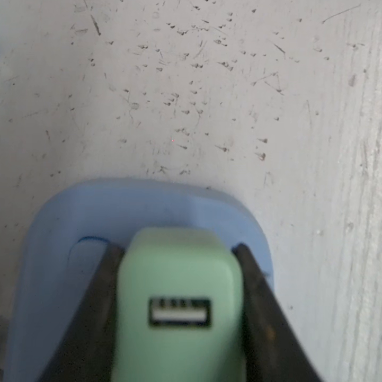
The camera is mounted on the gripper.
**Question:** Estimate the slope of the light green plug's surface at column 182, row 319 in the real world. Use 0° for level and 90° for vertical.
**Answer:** 11°

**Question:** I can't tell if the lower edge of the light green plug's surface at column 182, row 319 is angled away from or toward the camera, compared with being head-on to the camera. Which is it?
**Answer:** Away

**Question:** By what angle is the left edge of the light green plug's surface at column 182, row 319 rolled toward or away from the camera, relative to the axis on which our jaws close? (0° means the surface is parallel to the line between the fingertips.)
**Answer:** 2° toward

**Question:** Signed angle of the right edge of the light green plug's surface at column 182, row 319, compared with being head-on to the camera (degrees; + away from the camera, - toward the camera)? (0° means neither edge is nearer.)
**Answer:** 4

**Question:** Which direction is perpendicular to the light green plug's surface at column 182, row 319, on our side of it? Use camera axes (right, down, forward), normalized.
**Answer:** [0.09, 0.17, -0.98]

